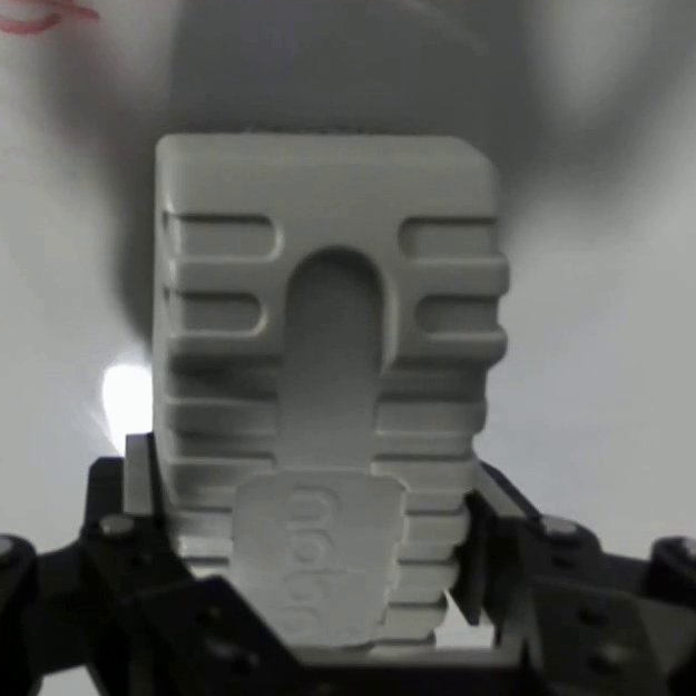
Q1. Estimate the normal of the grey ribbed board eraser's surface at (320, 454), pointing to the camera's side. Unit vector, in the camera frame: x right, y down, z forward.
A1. [0.27, 0.32, -0.91]

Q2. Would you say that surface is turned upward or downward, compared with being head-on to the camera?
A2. Downward.

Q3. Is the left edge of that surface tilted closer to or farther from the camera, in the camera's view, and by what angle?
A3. 15° closer to the camera.

